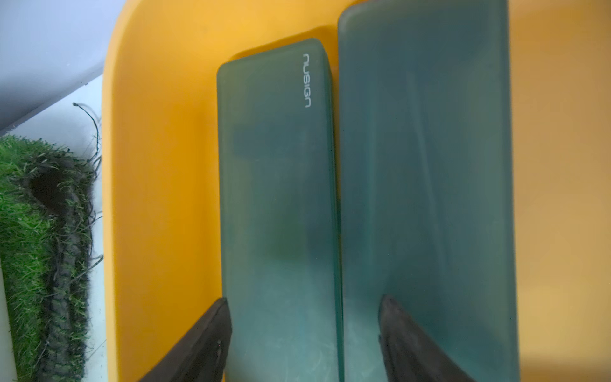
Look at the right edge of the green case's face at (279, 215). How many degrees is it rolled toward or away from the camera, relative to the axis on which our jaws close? 15° toward
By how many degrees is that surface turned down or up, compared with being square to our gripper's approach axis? 30° up
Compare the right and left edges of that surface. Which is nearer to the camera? right
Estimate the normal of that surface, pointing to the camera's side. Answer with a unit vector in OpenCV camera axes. (-0.24, -0.05, -0.97)
